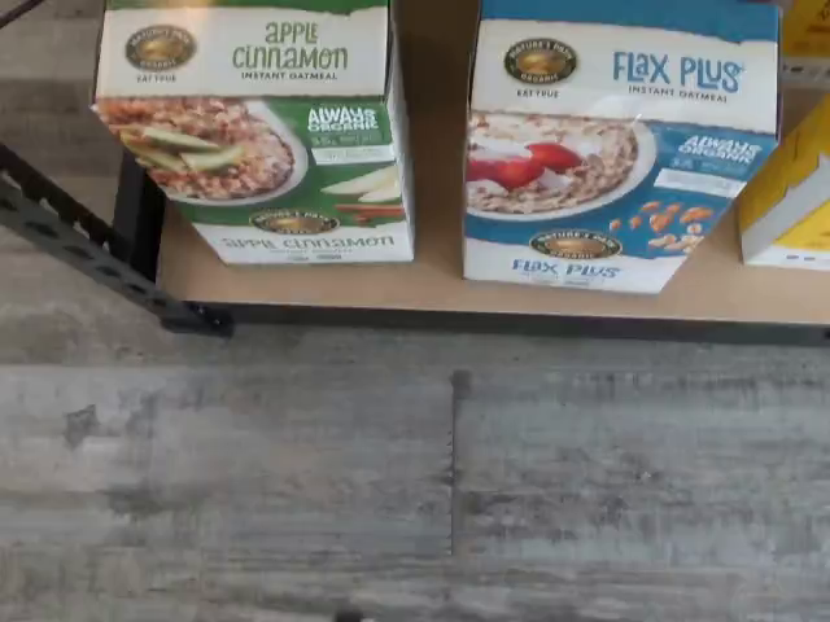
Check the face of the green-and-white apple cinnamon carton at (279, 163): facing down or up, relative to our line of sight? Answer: Down
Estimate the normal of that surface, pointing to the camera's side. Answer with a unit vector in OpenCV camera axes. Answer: (0.00, 0.96, -0.28)
